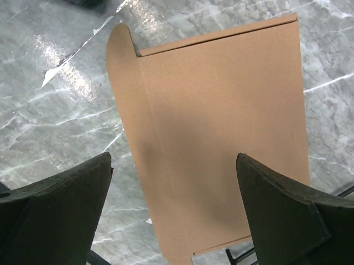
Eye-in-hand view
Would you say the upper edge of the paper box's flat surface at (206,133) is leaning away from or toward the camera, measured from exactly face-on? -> toward
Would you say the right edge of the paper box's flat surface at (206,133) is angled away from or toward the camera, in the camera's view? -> away
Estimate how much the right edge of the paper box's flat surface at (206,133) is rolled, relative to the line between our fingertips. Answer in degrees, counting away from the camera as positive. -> 7
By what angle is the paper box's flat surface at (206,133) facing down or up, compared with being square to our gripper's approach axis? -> up by 36°
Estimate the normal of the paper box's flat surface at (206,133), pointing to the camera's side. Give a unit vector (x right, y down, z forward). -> (0.10, 0.25, -0.96)
